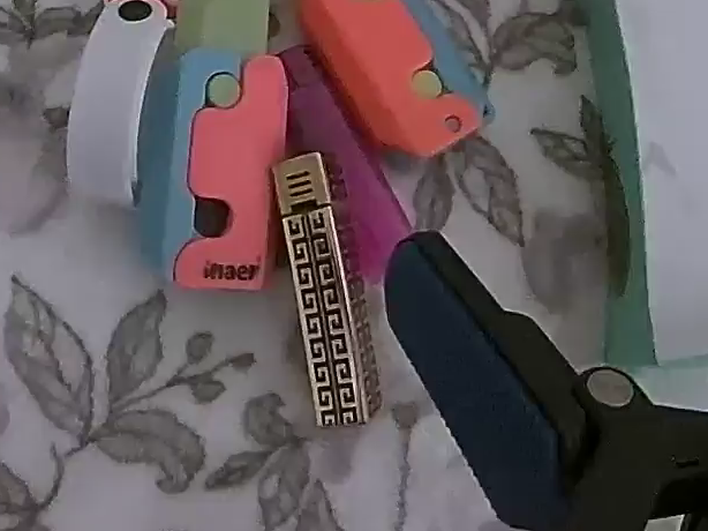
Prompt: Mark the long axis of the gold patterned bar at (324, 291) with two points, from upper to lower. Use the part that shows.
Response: (297, 154) and (347, 429)

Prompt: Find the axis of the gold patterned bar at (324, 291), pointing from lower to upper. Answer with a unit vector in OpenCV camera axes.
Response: x=-0.21, y=-0.96, z=-0.17

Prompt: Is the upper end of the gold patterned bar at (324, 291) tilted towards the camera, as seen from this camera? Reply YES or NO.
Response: YES

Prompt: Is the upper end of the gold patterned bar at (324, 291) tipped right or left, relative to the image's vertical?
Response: left

